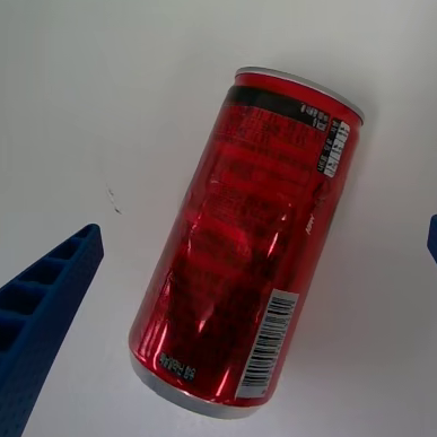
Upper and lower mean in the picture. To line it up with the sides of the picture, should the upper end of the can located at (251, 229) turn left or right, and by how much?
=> Turn it 21° left.
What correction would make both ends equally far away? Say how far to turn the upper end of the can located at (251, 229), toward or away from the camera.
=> Turn it 3° away from the camera.
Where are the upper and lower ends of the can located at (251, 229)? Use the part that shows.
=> (307, 81) and (183, 406)
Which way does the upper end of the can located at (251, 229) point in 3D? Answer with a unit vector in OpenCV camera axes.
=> (0.37, -0.93, -0.05)
